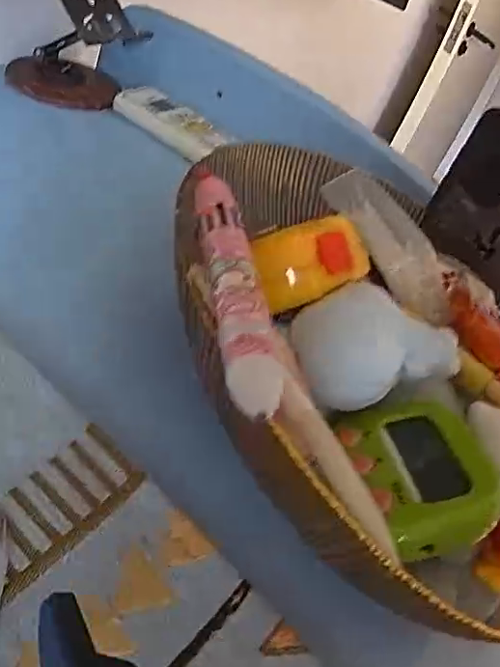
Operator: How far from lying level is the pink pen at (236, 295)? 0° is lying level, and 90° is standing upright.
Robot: 4 deg.
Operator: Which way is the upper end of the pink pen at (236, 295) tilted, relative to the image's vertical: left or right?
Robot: Left.
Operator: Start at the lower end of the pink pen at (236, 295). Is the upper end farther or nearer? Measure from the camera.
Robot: Farther.
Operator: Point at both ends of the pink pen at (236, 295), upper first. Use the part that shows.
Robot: (207, 173) and (257, 420)
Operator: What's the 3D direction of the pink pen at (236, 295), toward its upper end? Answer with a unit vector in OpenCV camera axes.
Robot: x=-0.13, y=-0.77, z=0.63
